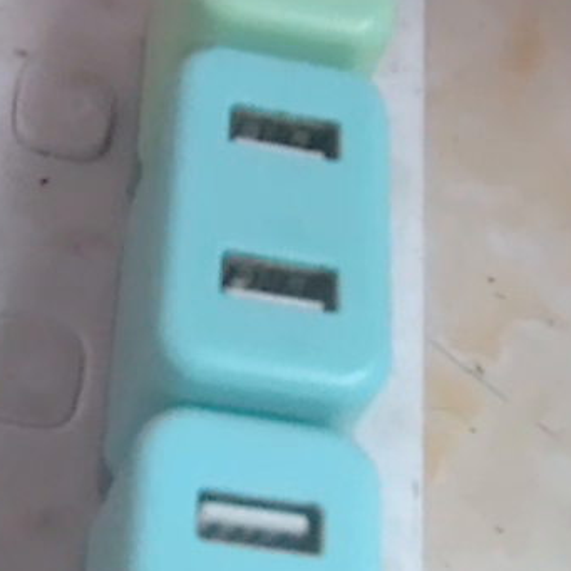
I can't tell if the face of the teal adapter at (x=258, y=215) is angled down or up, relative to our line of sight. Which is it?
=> Up
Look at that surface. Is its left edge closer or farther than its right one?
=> Closer
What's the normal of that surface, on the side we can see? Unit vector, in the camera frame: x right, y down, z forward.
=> (0.27, -0.47, -0.84)
